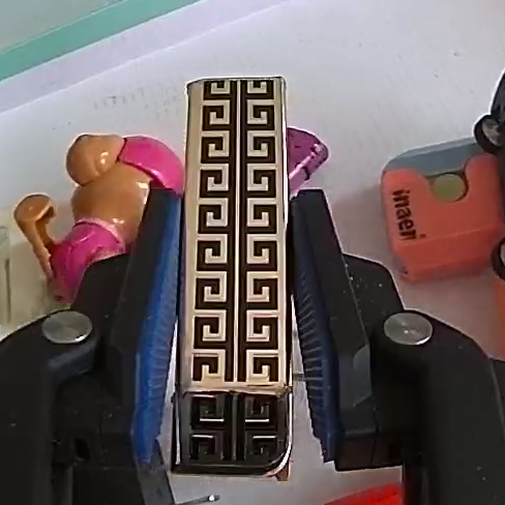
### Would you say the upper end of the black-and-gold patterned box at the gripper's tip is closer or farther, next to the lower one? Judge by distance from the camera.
Farther

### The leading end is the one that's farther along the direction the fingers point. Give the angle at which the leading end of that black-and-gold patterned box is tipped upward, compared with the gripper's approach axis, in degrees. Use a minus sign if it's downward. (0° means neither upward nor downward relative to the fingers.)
37

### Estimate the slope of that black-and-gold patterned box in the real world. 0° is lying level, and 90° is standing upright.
6°

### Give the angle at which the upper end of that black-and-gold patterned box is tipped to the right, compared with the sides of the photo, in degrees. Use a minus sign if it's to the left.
1

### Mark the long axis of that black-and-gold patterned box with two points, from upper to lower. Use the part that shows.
240,75 and 232,476

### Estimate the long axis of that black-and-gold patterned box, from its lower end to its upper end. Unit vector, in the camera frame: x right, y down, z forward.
[0.01, -0.95, 0.32]

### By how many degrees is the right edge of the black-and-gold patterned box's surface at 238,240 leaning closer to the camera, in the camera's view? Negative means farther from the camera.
1

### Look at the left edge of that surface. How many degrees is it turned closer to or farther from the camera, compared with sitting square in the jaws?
Farther by 2°

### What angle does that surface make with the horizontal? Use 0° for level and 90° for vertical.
14°

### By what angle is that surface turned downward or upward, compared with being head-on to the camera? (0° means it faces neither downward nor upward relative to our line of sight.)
Up by 21°

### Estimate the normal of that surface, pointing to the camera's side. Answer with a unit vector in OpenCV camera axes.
[0.01, -0.35, -0.94]

